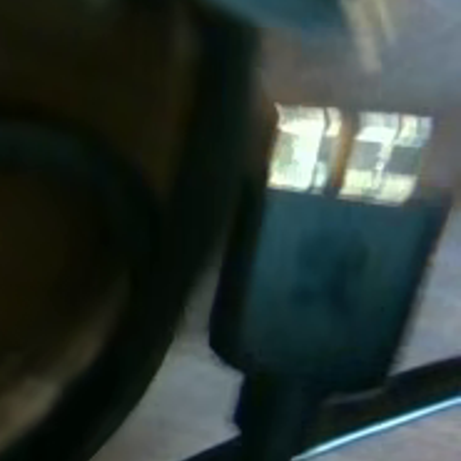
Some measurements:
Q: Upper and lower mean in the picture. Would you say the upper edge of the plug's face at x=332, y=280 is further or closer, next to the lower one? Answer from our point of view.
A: Closer
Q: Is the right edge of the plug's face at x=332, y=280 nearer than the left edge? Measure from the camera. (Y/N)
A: N
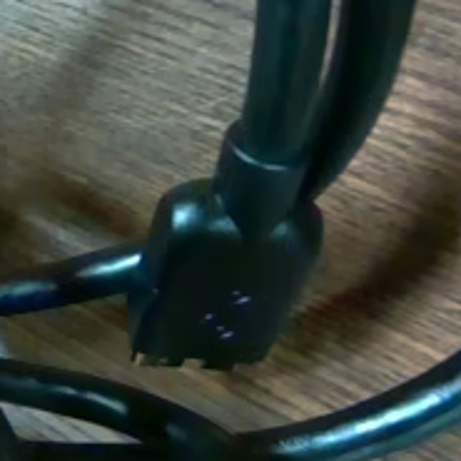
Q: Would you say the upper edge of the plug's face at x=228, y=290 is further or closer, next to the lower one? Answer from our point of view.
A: Closer
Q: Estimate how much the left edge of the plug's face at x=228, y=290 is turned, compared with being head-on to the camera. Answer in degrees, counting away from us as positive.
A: -9
